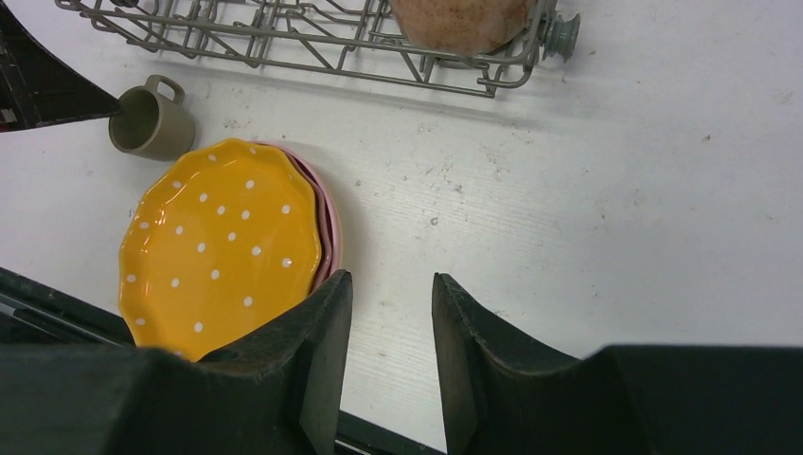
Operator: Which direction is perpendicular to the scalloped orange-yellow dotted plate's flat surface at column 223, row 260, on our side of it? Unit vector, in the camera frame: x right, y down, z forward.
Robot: x=-0.27, y=-0.22, z=-0.94
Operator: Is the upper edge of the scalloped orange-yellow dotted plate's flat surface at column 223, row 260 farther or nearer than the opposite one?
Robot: farther
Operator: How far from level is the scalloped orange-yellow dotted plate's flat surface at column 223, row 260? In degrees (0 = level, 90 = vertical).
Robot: 6°
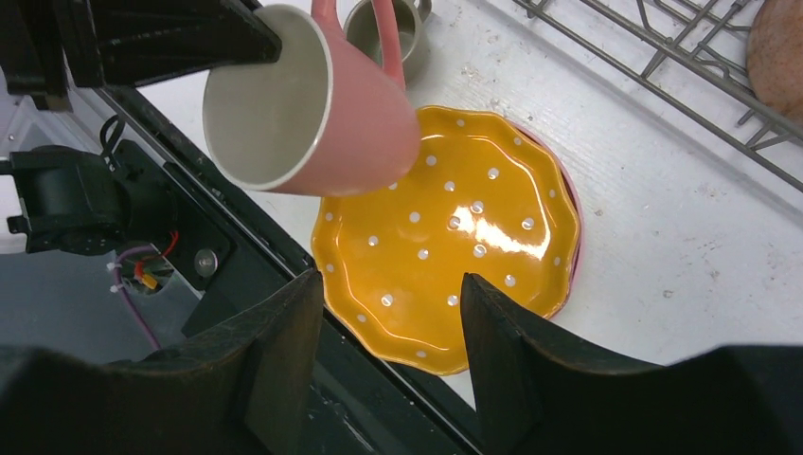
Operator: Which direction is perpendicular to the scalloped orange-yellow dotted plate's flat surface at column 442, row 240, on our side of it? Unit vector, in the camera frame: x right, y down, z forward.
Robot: x=-0.27, y=-0.10, z=-0.96
